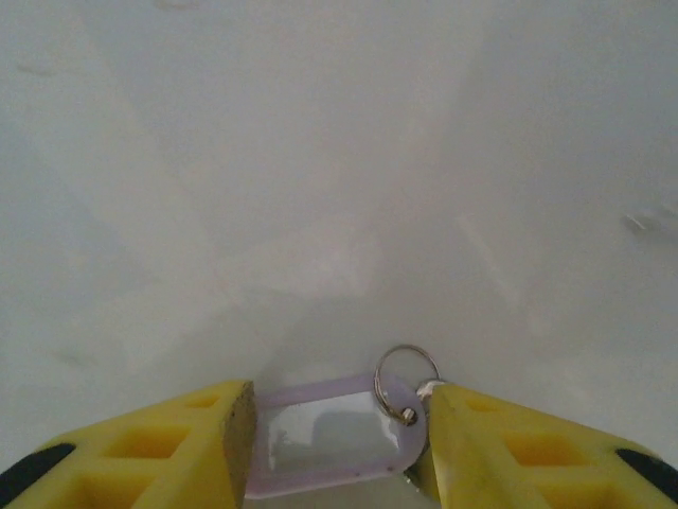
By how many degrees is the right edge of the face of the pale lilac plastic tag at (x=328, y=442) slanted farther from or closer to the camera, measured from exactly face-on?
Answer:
0 deg
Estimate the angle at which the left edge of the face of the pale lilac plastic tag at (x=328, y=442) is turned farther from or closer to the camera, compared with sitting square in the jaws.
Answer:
2 deg closer
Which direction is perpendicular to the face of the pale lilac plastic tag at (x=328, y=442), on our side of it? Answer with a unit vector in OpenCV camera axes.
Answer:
[0.03, -0.44, -0.90]
